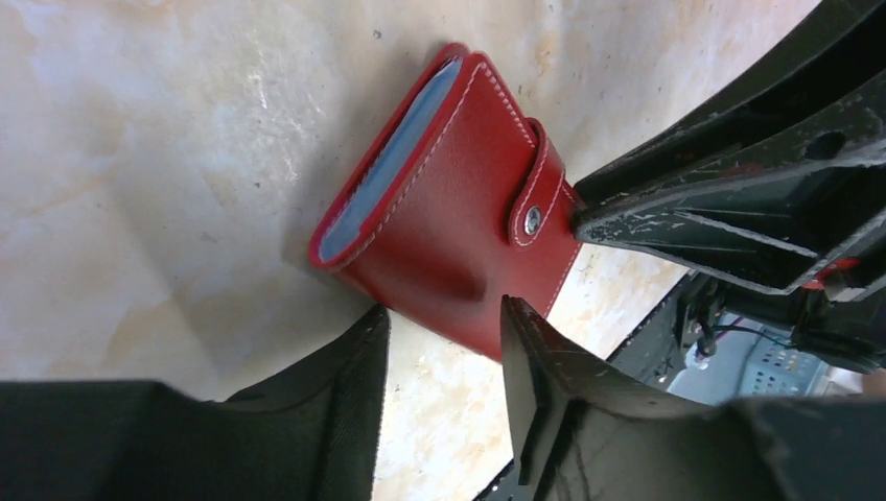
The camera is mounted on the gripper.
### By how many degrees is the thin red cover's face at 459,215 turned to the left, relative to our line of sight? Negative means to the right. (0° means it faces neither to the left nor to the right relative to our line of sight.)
-44

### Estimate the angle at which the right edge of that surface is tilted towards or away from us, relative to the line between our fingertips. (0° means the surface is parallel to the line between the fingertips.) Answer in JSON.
{"direction": "away", "degrees": 41}

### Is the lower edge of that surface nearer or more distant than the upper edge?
More distant.

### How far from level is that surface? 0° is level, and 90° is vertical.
2°.

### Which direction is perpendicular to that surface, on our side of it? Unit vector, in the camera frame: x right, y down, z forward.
(0.65, 0.32, -0.69)

